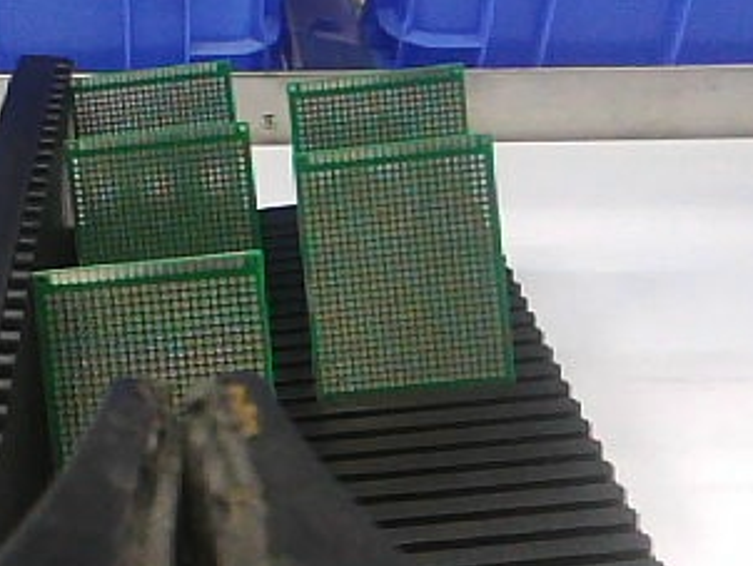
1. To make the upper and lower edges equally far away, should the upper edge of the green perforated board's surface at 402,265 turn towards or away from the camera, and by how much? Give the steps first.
Normal (right, down, forward): x=0.17, y=0.14, z=-0.98
Result: Turn it 7° away from the camera.
